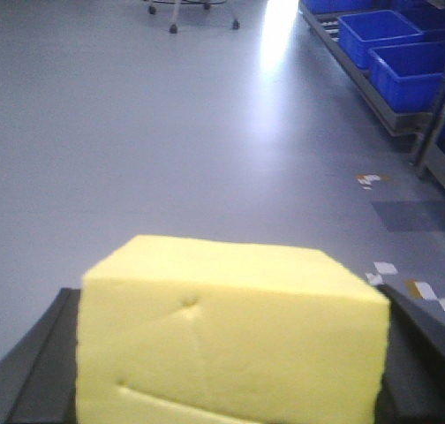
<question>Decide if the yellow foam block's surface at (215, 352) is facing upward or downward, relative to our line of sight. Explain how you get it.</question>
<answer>Normal (right, down, forward): [0.03, 0.14, -0.99]
Result: Down</answer>
